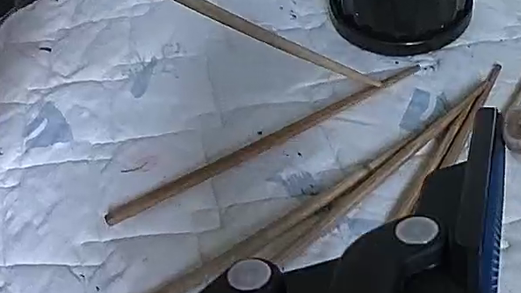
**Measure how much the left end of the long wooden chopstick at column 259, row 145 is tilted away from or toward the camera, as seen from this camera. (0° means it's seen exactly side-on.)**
Toward by 8 degrees.

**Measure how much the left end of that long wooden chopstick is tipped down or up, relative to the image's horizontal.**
Down by 26 degrees.

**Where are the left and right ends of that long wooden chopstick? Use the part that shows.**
column 105, row 220 and column 416, row 66

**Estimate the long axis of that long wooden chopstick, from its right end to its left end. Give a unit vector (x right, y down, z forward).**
(-0.89, 0.45, -0.12)

